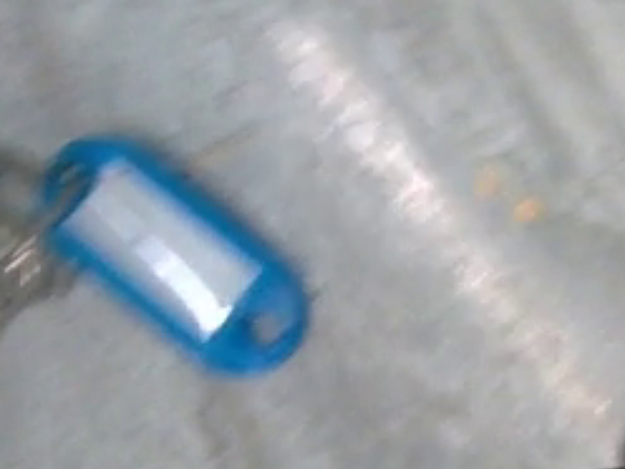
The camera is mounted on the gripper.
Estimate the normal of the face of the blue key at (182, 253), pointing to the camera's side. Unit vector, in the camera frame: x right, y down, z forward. [-0.51, 0.11, -0.85]
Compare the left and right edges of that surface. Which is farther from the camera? Left.
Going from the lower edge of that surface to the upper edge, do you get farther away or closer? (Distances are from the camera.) Closer.
